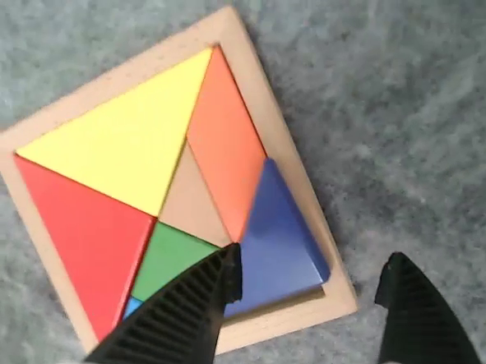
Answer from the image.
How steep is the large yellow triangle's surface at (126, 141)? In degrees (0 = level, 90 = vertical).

2 degrees.

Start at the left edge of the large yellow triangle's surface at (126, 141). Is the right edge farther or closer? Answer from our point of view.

Closer.

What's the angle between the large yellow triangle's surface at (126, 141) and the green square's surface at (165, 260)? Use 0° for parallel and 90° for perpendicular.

1 degree.

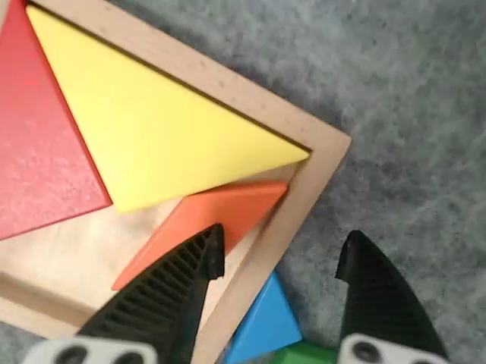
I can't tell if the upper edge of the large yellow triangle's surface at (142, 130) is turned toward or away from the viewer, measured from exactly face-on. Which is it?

Toward.

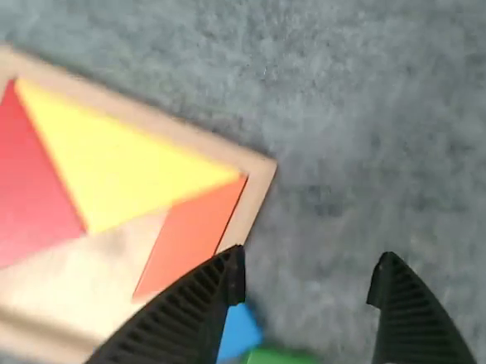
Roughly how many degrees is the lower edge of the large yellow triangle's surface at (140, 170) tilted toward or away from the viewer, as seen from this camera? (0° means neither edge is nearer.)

5 degrees away.

